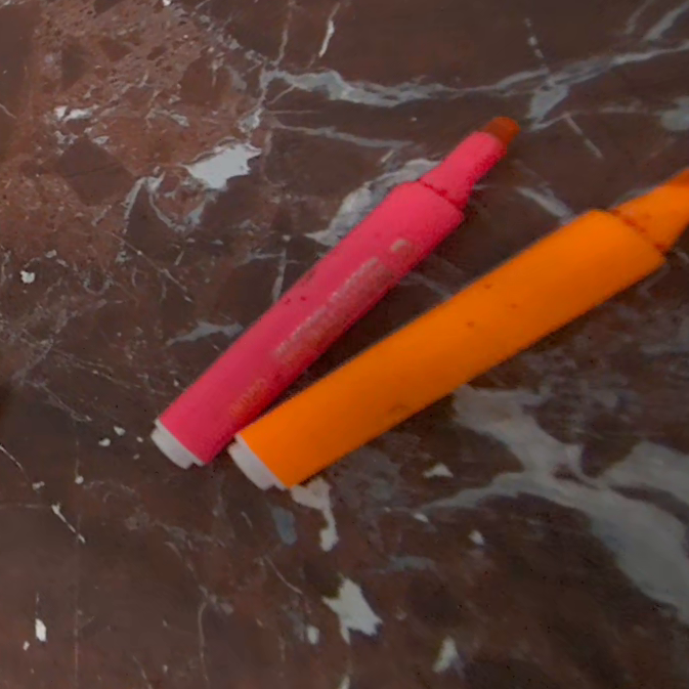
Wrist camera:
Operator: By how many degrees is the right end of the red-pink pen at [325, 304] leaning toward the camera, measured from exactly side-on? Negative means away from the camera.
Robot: -7
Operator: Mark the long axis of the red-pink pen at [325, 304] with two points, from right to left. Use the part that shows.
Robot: [515, 122] and [166, 456]
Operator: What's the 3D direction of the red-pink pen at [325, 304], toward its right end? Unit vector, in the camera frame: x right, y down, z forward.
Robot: (0.66, -0.75, 0.10)
